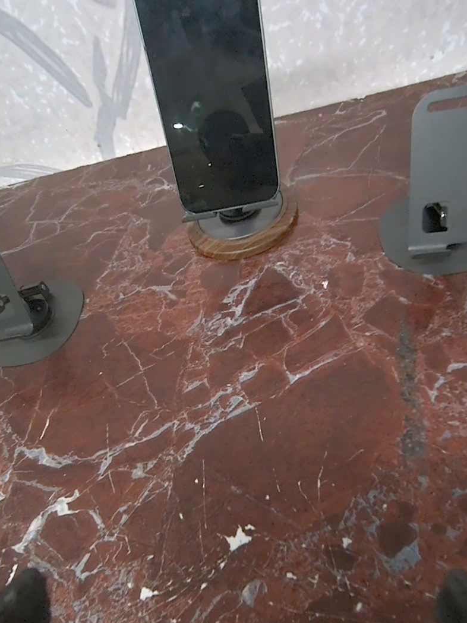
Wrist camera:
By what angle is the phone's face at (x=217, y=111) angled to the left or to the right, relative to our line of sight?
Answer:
8° left
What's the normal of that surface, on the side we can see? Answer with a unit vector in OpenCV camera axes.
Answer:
(-0.10, 0.44, -0.89)
